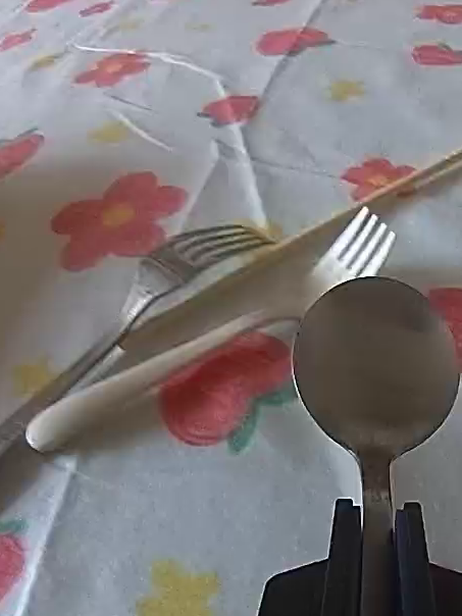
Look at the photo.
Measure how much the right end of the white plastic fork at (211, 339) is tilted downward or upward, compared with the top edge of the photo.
upward by 29°

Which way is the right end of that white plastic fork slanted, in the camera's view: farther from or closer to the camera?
farther from the camera

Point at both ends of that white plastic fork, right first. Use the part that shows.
(398, 241) and (29, 444)

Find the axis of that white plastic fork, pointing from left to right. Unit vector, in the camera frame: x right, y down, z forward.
[0.87, -0.45, 0.21]

